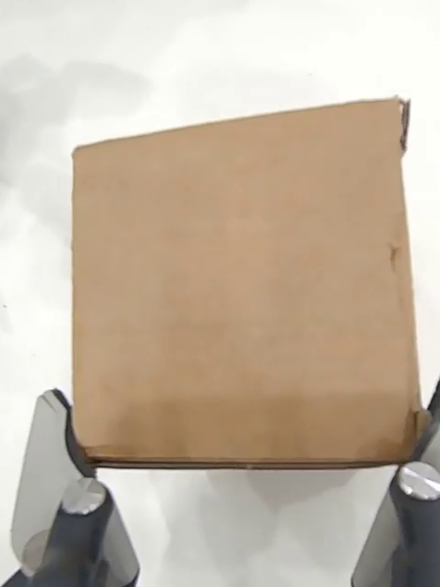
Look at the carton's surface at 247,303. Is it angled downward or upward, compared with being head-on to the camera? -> Up
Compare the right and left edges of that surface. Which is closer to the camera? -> The right edge
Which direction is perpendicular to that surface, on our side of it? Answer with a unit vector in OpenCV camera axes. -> x=-0.24, y=-0.24, z=-0.94
